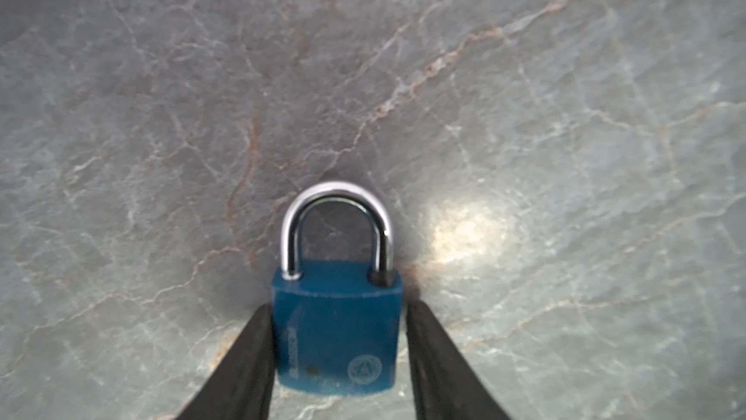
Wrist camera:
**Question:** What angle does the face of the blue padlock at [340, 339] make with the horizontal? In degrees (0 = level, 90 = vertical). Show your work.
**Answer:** Normal (right, down, forward): [0.11, 0.41, -0.91]
Up: [0.07, 0.44, -0.90]
Result: 3 degrees.

